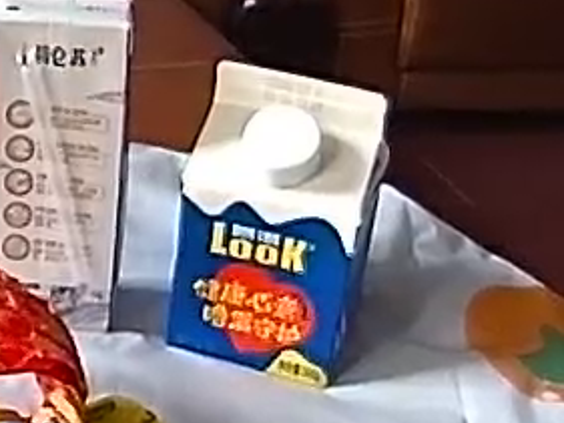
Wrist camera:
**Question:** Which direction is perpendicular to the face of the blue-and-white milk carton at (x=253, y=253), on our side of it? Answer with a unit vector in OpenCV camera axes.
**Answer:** [-0.23, 0.38, -0.90]

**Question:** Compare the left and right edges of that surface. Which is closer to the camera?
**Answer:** Right.

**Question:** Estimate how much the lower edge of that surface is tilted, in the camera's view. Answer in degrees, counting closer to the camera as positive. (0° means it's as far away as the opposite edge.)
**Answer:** -25

